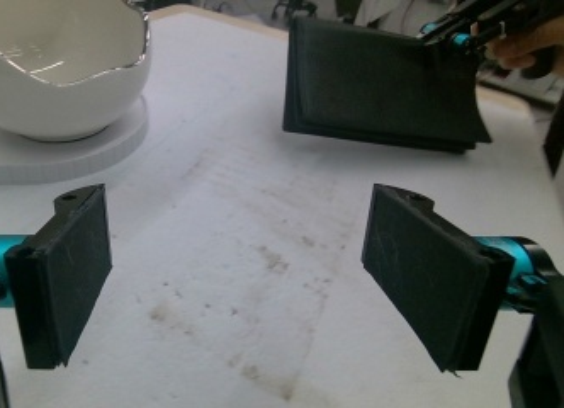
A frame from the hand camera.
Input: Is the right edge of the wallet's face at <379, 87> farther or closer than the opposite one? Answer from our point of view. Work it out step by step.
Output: Normal (right, down, forward): (0.43, -0.20, -0.88)
Result: farther
